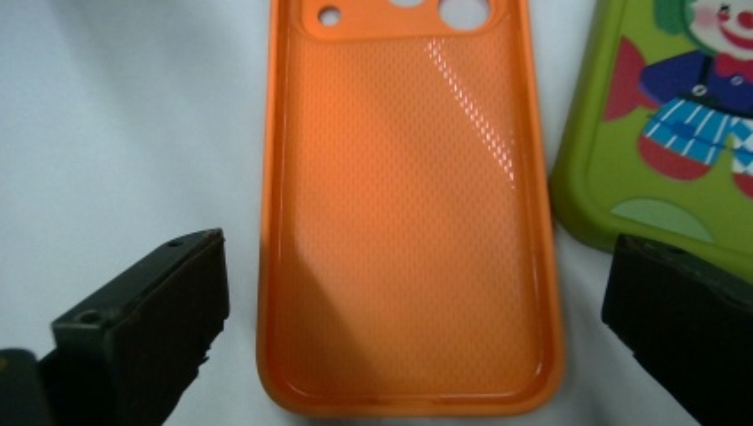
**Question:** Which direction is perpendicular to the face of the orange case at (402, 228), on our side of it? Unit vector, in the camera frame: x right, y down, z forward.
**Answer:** x=-0.07, y=-0.23, z=-0.97

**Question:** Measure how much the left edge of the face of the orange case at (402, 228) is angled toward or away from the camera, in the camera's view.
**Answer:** 1 degree away

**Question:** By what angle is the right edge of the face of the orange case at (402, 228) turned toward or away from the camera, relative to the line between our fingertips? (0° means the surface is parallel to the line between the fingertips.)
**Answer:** 5 degrees toward

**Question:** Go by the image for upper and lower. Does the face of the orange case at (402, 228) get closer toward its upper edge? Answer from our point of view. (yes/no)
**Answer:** no

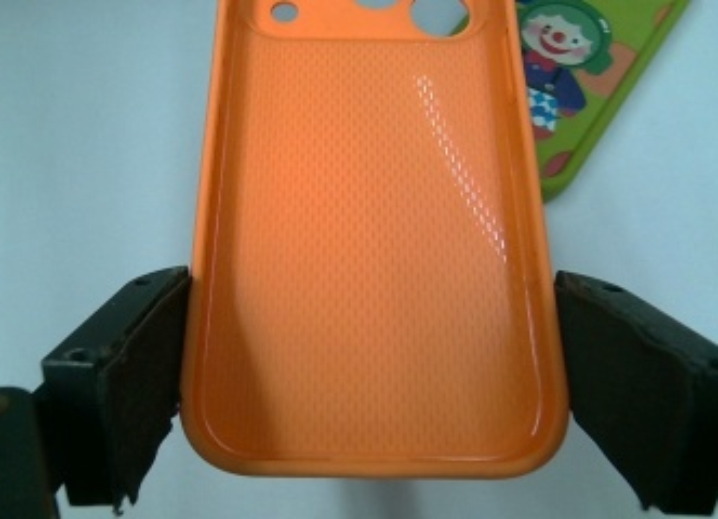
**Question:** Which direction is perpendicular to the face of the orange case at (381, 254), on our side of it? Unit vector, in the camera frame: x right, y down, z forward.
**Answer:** x=0.08, y=-0.33, z=-0.94

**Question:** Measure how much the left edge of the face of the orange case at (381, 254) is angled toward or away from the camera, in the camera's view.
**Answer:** 8 degrees toward

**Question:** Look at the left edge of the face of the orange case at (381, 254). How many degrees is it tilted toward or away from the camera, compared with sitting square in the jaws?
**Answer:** 0 degrees

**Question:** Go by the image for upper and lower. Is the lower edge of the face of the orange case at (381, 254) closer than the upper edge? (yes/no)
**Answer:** yes

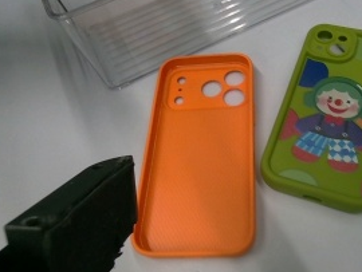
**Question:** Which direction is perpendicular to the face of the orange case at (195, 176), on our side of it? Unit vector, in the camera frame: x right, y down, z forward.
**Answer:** x=-0.29, y=-0.50, z=-0.81

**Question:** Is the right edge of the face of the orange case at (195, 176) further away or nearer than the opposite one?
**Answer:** nearer

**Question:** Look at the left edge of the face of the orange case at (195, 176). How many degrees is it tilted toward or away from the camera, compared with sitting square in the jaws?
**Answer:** 6 degrees away

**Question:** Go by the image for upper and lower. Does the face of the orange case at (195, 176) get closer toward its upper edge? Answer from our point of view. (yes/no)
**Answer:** no

